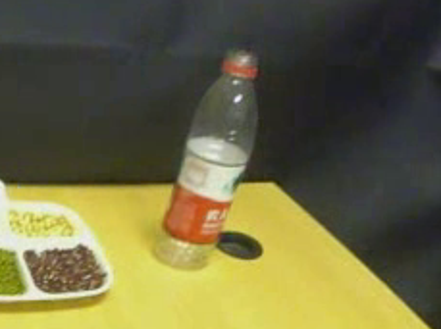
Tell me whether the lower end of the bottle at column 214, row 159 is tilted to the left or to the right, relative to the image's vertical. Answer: Left
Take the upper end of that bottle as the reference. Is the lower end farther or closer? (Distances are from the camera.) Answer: Farther
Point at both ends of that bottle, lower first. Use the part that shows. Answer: column 176, row 267 and column 242, row 49
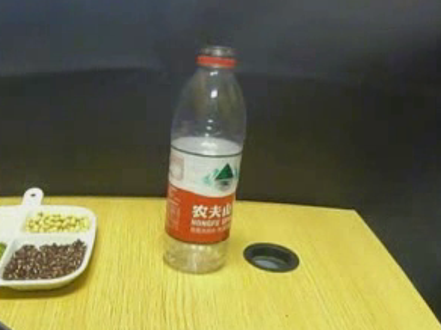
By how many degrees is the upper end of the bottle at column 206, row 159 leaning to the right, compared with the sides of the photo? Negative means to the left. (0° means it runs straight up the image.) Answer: 6
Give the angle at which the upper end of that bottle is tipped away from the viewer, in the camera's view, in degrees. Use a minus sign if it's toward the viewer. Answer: -7
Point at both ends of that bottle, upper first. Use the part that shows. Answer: column 216, row 46 and column 193, row 272
